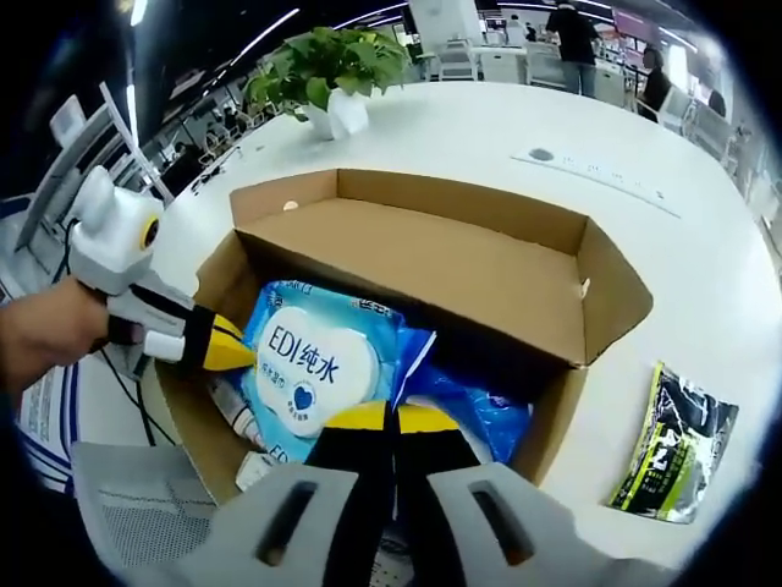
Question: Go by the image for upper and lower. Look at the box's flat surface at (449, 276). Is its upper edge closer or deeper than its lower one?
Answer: deeper

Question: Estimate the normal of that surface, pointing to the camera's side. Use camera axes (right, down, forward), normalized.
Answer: [0.03, -0.85, -0.52]

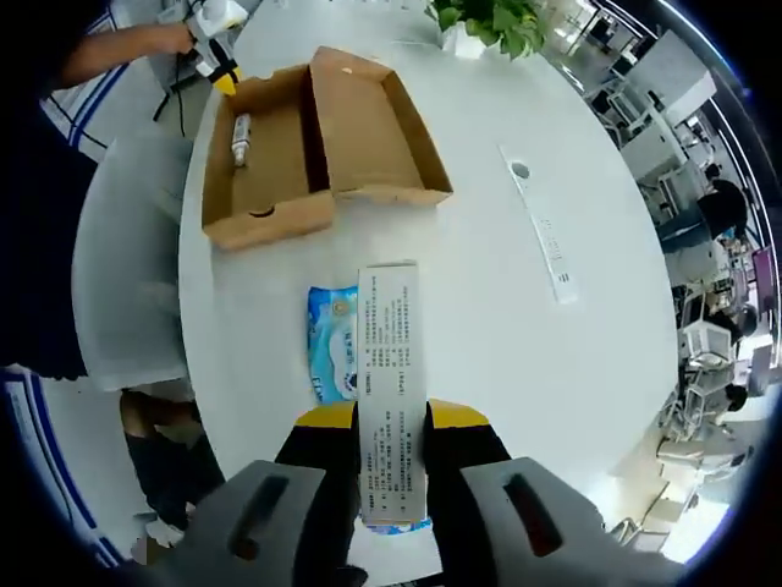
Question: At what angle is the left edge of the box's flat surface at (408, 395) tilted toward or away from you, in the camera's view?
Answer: 0 degrees

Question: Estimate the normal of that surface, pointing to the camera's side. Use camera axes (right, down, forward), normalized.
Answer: [-0.07, -0.32, -0.95]

